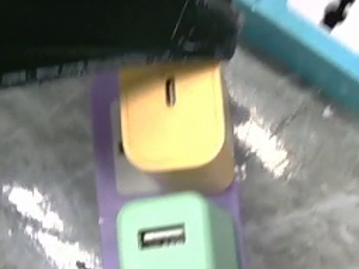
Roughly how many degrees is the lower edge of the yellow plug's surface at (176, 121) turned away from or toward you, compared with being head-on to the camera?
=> Toward me by 11 degrees
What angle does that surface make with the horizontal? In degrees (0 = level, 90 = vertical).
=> 7 degrees
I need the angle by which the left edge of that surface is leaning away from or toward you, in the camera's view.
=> Away from me by 15 degrees
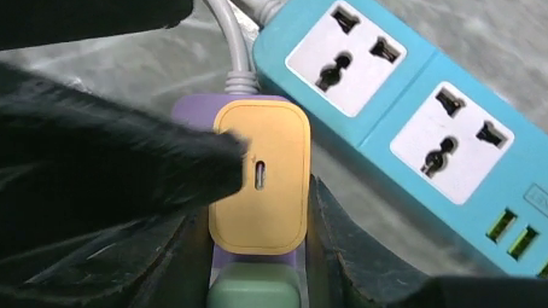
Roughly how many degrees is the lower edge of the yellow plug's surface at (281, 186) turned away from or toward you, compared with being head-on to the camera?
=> 0 degrees
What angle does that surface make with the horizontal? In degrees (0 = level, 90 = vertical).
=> 2 degrees
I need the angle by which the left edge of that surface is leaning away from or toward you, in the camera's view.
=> 0 degrees
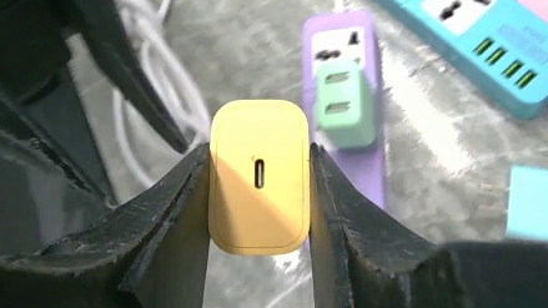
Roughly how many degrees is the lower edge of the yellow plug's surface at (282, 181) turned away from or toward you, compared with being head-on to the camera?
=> Toward me by 8 degrees
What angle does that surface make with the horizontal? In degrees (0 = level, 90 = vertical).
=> 15 degrees
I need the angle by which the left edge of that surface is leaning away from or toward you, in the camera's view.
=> Away from me by 2 degrees
